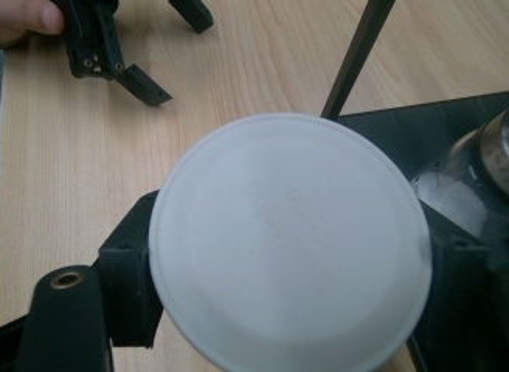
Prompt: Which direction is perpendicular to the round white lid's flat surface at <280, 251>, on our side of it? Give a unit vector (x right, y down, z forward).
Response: x=0.06, y=-0.38, z=-0.92

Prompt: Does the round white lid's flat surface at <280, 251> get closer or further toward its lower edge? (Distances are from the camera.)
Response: closer

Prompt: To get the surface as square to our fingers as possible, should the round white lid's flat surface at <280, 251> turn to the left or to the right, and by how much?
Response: turn it left by 1°

